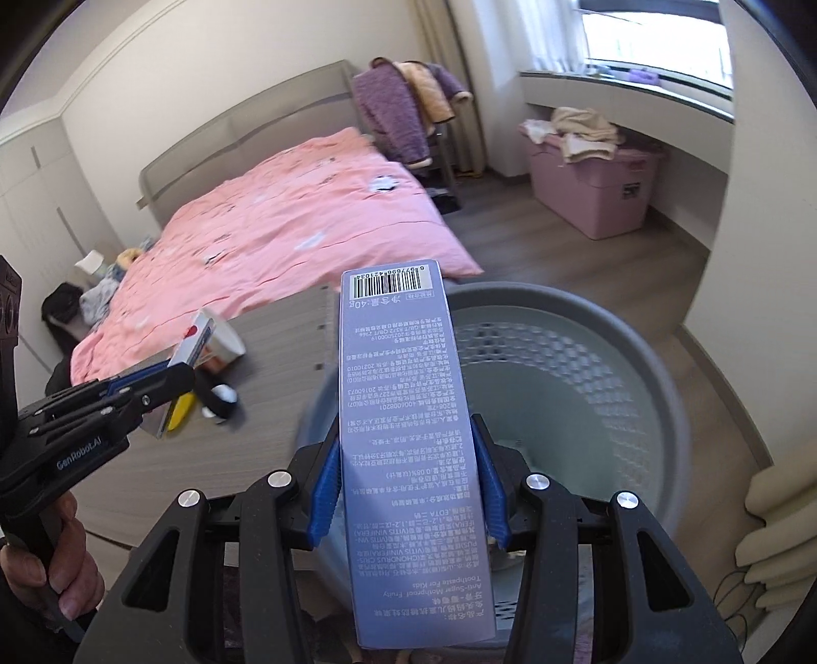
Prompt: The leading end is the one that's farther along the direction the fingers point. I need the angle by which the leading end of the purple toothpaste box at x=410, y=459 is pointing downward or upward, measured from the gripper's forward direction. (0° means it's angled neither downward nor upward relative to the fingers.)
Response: up by 43°

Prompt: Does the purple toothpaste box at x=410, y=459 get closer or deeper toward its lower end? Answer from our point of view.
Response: closer

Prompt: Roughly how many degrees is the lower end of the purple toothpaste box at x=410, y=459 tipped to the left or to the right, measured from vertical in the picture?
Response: right by 5°

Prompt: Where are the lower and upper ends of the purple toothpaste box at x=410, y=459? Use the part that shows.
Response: x=427, y=648 and x=394, y=263

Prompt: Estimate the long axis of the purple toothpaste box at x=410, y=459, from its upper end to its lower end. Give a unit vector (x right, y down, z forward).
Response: x=0.08, y=0.83, z=-0.55

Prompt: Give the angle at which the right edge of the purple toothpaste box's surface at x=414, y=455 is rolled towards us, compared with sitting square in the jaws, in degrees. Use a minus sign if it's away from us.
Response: 5

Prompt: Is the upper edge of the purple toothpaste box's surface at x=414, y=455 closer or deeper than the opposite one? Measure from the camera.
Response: deeper

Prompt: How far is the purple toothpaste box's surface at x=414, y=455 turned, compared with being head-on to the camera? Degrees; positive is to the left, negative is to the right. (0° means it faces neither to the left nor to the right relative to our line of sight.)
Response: 4

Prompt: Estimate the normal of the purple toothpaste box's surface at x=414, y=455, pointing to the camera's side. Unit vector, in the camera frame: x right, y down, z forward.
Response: x=-0.08, y=-0.54, z=-0.84

